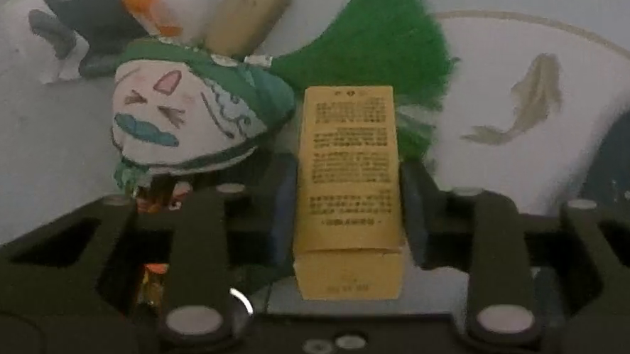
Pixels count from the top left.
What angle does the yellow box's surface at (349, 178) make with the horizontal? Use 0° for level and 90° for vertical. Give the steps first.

Normal (right, down, forward): [-0.13, -0.55, -0.83]
Up: [-0.26, -0.26, -0.93]
Result: 19°

